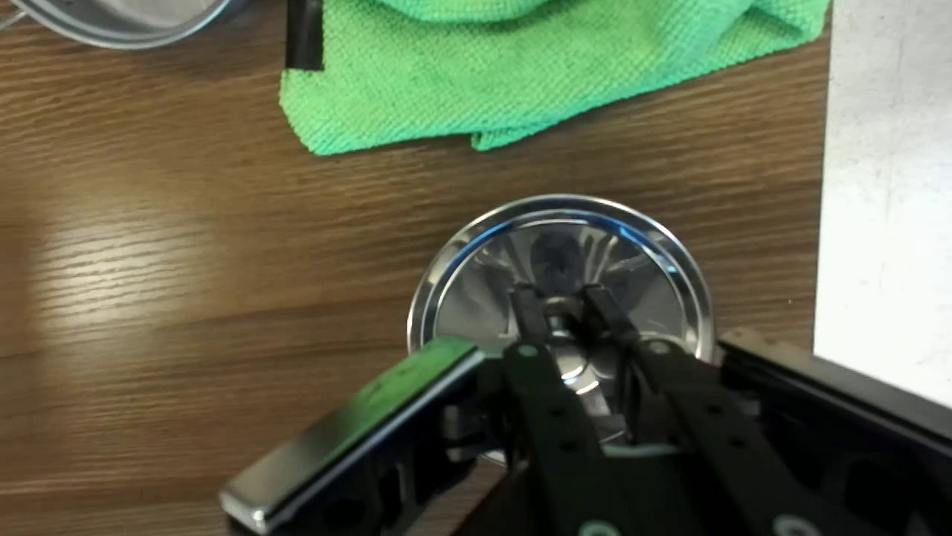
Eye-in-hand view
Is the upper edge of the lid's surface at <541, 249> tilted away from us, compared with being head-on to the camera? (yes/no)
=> No.
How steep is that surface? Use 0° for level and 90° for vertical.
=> 4°.
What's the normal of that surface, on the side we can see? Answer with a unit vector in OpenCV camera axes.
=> [-0.10, 0.26, -0.96]
